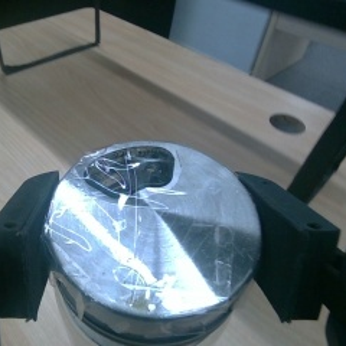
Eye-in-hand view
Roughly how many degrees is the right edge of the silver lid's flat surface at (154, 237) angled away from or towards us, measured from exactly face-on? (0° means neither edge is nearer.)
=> away from us by 7 deg
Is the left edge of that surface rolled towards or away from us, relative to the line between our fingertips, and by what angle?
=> 0 deg
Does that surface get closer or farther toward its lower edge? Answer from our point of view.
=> closer
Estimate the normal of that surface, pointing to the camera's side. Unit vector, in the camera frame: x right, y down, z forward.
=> (0.14, -0.68, -0.72)
